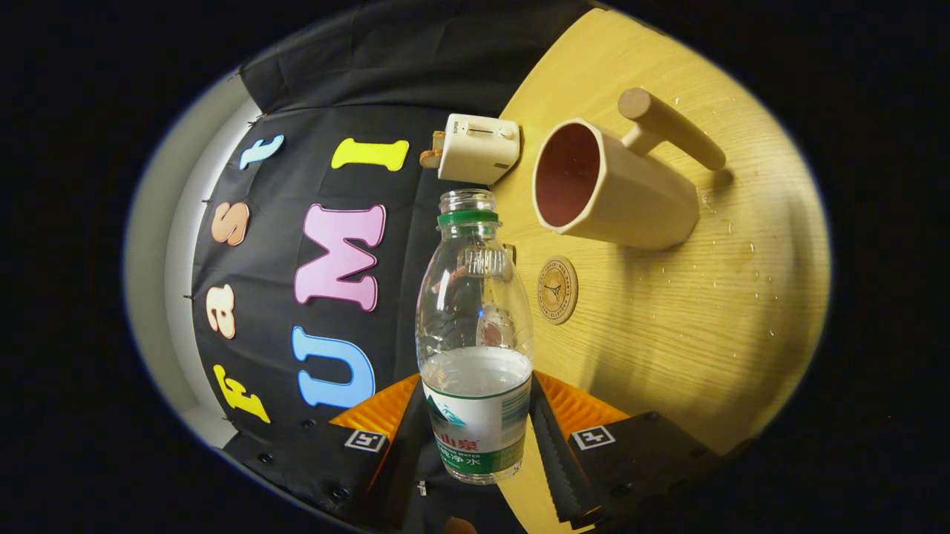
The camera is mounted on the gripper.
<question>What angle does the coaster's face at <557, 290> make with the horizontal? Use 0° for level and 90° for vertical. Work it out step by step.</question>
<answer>Normal (right, down, forward): x=-0.97, y=-0.14, z=-0.22
Up: x=-0.96, y=-0.12, z=-0.26
Result: 2 degrees.</answer>
